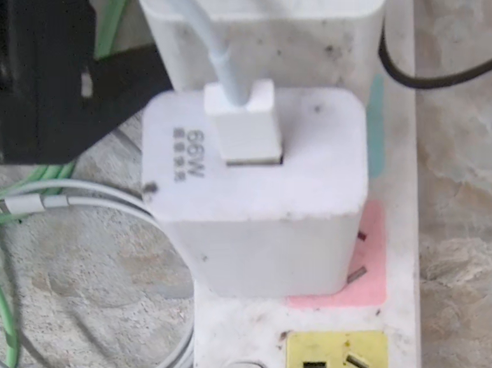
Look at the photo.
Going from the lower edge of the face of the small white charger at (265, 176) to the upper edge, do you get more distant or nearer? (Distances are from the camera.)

more distant

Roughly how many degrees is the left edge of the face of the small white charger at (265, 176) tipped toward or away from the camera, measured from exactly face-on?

8° away

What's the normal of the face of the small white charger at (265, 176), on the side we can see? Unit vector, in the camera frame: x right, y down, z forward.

x=-0.15, y=-0.51, z=-0.84

